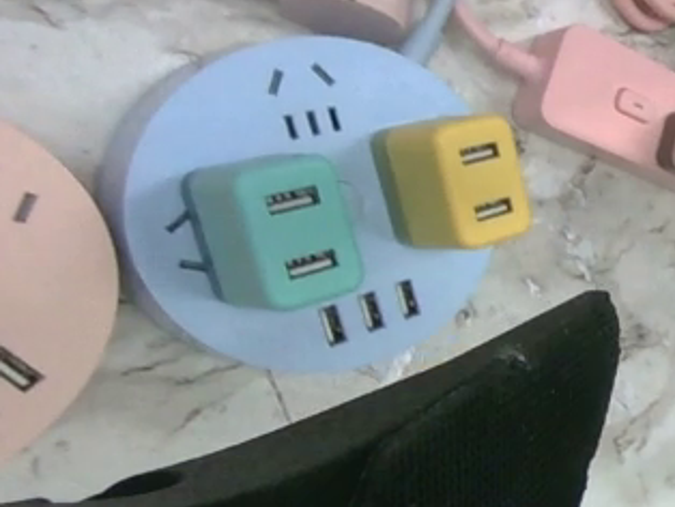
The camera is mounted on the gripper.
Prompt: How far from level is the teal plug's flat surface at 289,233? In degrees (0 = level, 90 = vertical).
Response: 1°

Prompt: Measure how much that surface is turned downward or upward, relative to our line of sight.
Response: Down by 3°

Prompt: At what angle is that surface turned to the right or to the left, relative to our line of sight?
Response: Right by 18°

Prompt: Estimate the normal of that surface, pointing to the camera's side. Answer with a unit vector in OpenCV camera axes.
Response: [0.34, 0.06, -0.94]

